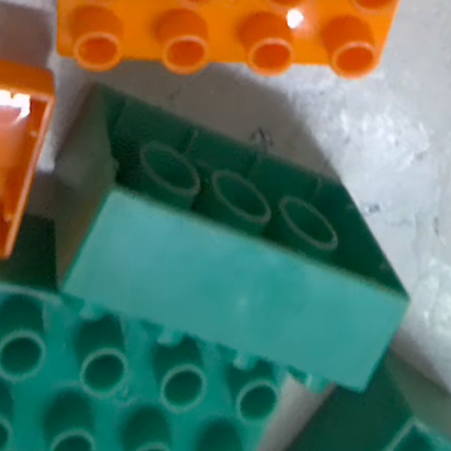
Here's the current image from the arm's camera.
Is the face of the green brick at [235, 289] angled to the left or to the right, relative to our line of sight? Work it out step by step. Normal (right, down, forward): (0.23, 0.59, -0.78)
Result: Right
